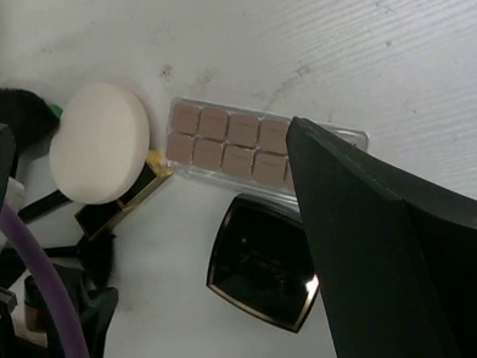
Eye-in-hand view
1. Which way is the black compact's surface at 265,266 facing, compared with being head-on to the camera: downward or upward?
Downward.
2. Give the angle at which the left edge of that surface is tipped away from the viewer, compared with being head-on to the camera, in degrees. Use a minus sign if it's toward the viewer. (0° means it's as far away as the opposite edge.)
16
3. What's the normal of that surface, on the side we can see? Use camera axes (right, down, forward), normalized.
x=-0.30, y=0.09, z=-0.95
